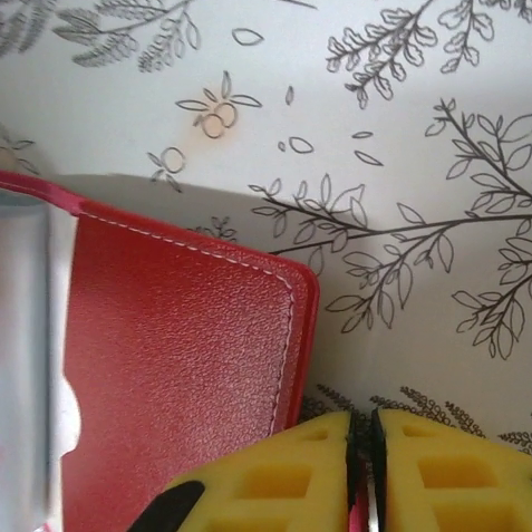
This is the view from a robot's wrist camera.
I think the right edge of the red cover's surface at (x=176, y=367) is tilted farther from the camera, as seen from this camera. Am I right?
No
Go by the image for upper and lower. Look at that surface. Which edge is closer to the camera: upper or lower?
Upper
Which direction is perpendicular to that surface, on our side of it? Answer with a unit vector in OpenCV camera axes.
(-0.51, 0.17, -0.84)
